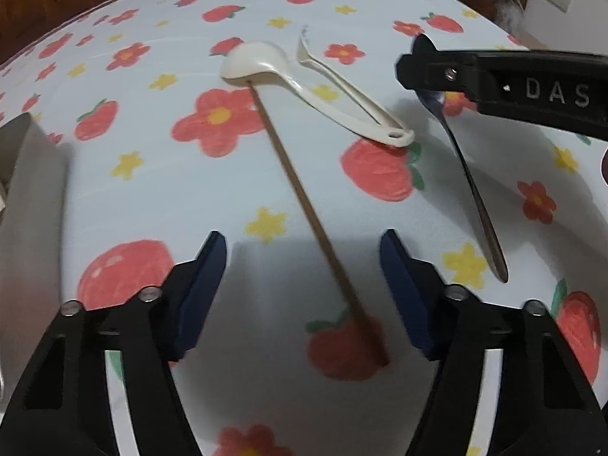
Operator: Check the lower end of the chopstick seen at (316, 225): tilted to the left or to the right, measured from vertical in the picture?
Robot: Right.
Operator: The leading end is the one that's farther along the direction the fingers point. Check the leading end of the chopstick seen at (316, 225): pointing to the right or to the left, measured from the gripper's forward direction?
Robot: Left.
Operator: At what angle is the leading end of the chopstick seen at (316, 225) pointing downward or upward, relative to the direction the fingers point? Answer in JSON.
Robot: {"direction": "up", "degrees": 36}
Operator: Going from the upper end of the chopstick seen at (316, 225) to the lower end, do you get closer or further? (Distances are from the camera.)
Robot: Closer.
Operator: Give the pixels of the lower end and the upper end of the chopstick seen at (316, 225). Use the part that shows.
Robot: (385, 366) and (248, 81)
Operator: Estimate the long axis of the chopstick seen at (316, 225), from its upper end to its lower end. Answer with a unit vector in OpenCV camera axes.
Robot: x=0.38, y=0.84, z=-0.39
